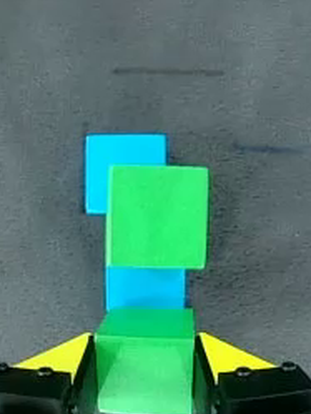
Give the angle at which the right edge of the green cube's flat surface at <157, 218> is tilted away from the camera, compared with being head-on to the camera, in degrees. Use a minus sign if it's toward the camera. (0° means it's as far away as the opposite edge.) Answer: 2
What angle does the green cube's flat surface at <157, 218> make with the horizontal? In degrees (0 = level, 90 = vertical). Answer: 1°
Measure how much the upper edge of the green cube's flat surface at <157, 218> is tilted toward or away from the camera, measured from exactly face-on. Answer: Toward by 5°
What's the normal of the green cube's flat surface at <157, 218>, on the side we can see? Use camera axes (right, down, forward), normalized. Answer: x=0.03, y=0.05, z=-1.00
